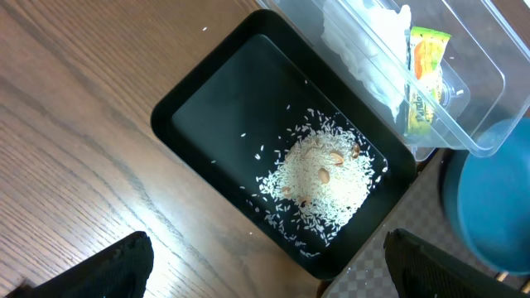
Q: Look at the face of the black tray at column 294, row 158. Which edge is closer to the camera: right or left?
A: Left.
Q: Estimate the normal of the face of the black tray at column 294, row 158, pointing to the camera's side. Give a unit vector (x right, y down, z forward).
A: [0.19, -0.04, -0.98]
